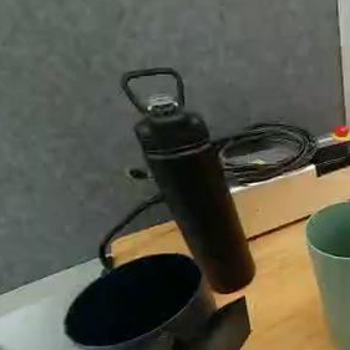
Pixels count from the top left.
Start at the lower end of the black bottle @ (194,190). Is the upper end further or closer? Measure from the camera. closer
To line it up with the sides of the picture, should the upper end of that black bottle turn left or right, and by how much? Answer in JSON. {"turn": "right", "degrees": 24}
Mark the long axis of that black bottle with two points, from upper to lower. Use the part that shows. (142,69) and (238,288)
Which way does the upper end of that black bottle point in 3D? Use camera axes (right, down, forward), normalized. [-0.33, -0.90, -0.28]
